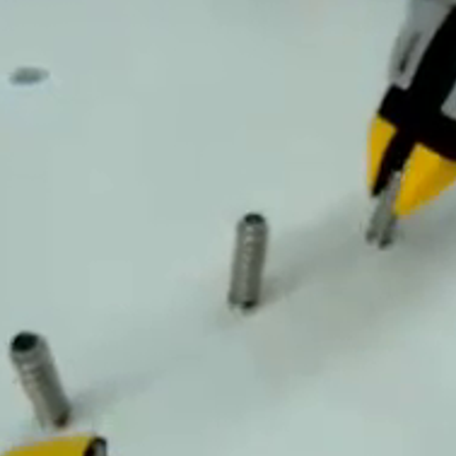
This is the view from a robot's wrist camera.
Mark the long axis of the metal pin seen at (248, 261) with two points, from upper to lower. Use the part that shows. (255, 213) and (241, 308)
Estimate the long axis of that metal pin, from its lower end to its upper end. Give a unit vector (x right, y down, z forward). [0.08, -0.76, -0.65]
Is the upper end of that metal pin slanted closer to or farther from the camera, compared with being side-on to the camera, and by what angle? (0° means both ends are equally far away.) 44 degrees closer
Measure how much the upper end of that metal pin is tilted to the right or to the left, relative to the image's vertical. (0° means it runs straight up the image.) 8 degrees right
